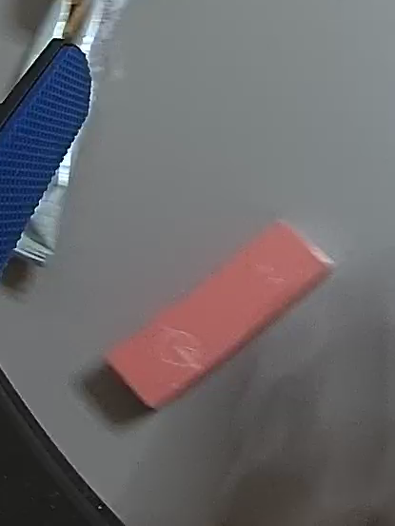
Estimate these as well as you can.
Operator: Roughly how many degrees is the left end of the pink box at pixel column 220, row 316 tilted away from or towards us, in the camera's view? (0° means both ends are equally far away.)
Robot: 4 degrees away from us
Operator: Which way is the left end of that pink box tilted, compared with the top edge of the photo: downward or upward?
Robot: Downward
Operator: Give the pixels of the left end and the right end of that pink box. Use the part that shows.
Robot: column 129, row 387 and column 308, row 239
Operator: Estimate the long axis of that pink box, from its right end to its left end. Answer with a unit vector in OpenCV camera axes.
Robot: (-0.75, 0.67, 0.03)
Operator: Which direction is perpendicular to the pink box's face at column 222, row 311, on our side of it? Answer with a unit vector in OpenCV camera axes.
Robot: (-0.13, -0.11, -0.99)
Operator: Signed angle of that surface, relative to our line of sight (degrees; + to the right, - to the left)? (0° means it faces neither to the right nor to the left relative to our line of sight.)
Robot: -6
